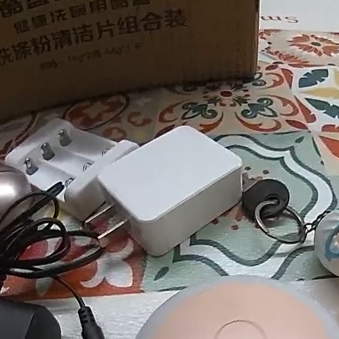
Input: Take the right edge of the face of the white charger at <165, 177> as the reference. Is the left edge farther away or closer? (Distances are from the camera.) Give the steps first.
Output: Normal (right, down, forward): x=-0.14, y=-0.75, z=-0.65
Result: farther away
